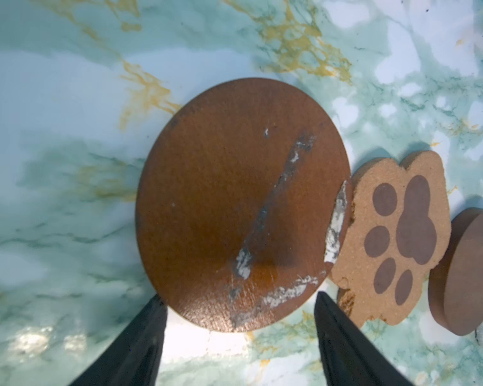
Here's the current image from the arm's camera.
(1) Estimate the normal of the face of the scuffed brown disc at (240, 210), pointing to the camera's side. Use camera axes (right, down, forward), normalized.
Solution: (0.39, 0.14, -0.91)
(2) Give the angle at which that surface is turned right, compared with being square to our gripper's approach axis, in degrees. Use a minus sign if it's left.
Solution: 23
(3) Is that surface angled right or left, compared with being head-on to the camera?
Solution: right
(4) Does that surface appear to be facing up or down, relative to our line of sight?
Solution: down
